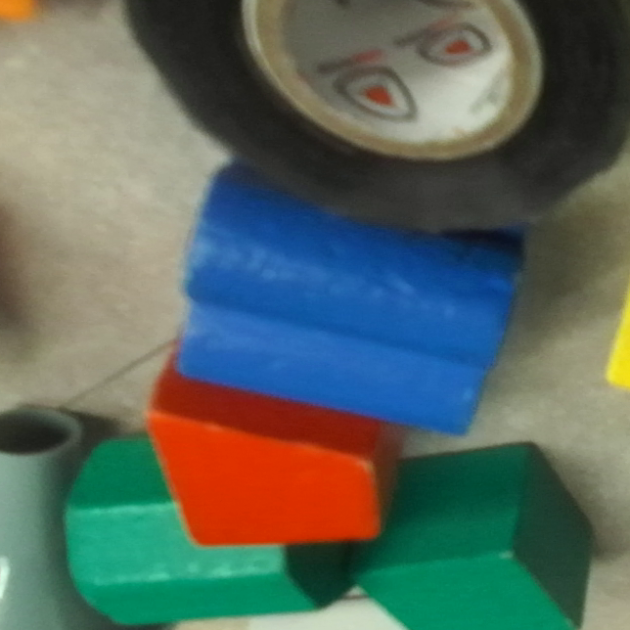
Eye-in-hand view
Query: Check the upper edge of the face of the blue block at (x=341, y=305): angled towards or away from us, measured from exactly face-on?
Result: Towards.
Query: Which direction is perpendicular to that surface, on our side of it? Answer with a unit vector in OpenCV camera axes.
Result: [-0.25, 0.71, -0.66]
